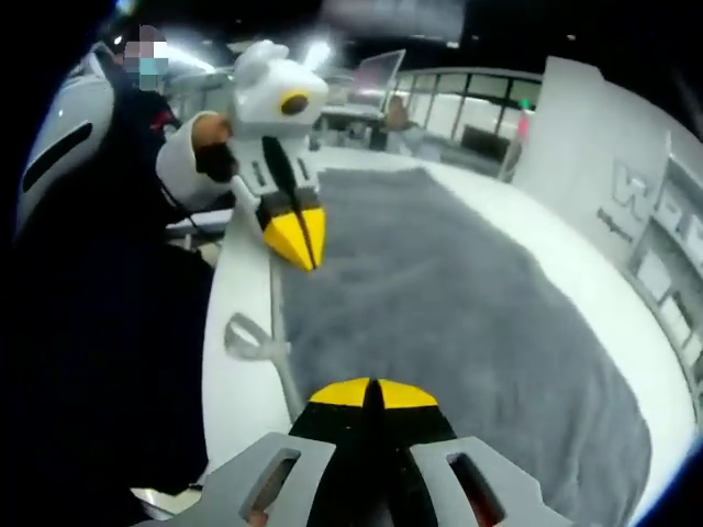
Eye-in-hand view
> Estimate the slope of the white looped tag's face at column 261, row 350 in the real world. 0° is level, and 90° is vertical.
4 degrees
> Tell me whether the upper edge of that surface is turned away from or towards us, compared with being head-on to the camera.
away
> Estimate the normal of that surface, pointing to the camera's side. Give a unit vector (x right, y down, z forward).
(0.09, -0.75, -0.66)
